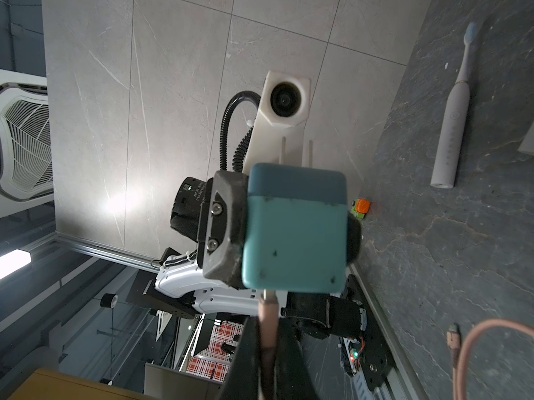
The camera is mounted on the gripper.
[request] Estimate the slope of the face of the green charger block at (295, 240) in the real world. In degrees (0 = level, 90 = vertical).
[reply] 87°
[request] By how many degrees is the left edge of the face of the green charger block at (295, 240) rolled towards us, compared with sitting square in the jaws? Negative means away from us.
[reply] 5
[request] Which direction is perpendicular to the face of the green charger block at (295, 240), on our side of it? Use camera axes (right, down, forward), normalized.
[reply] (0.07, -0.06, -1.00)
